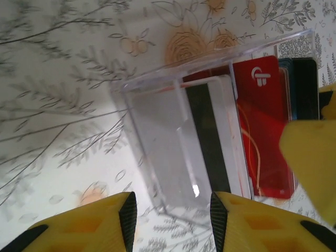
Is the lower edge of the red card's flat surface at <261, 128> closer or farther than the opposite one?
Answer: farther
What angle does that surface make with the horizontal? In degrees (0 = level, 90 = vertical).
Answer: 61°
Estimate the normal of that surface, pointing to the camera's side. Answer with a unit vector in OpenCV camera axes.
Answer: [-0.47, 0.32, -0.82]
